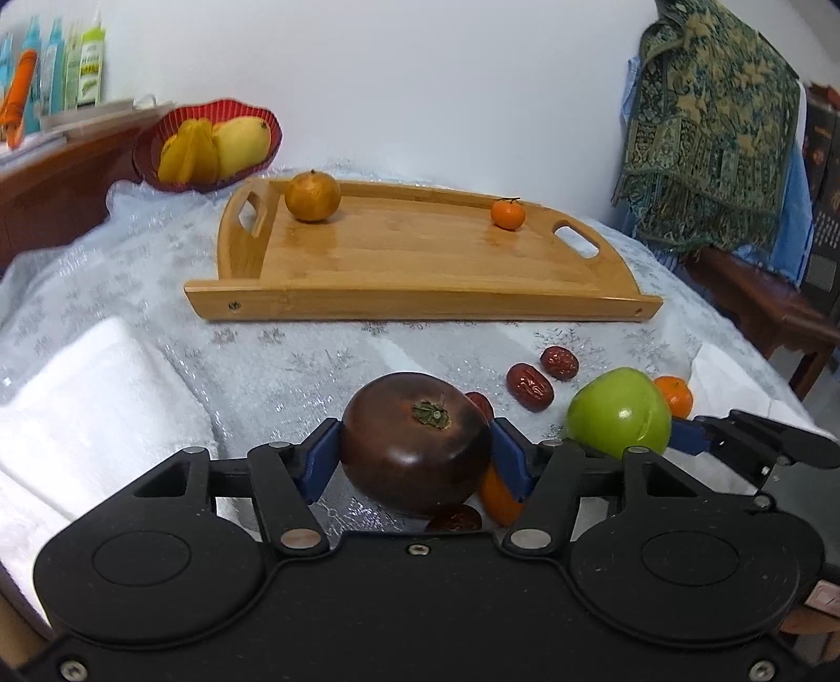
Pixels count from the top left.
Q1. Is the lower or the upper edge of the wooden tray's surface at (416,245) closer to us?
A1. Lower

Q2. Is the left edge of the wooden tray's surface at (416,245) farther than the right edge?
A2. No

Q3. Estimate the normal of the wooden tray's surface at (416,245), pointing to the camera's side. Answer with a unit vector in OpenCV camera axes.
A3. (0.17, -0.80, -0.58)

